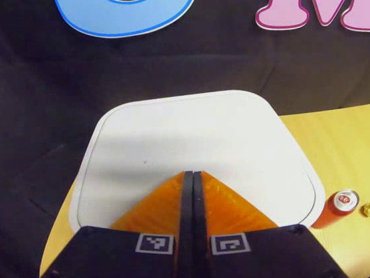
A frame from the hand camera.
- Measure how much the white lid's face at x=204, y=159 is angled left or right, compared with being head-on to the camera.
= Left by 5°.
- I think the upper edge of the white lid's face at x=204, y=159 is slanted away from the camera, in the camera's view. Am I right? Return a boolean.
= True
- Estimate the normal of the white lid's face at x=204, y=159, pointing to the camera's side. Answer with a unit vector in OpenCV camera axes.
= (-0.12, -0.70, -0.71)
